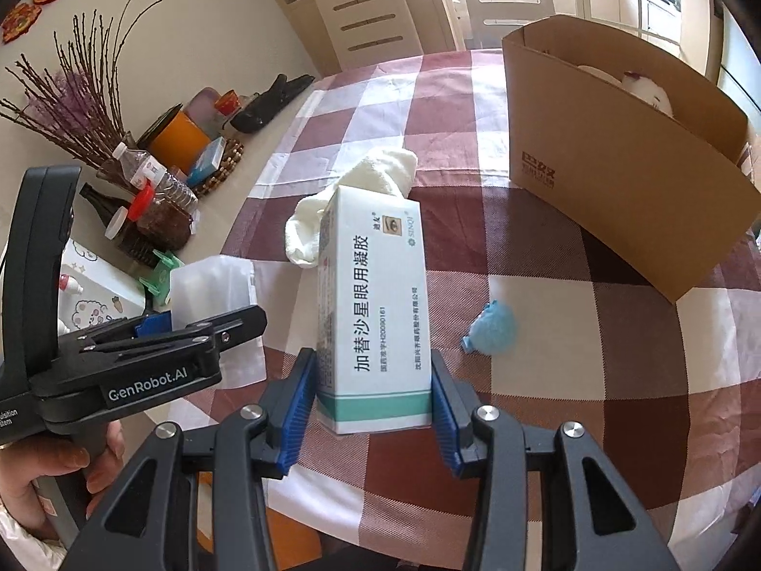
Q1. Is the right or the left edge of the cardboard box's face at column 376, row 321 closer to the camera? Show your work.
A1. Normal (right, down, forward): [0.36, -0.25, -0.90]
Result: Left.

